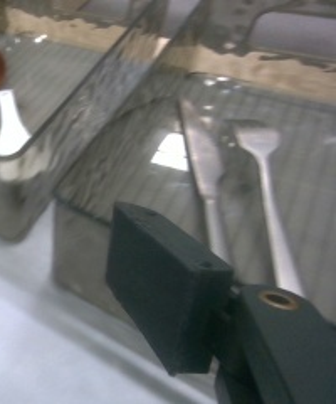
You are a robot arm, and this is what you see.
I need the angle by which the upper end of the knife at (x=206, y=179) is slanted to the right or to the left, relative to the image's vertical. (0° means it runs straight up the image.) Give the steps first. Ends: upper (x=190, y=97); lower (x=222, y=262)
Result: left by 11 degrees
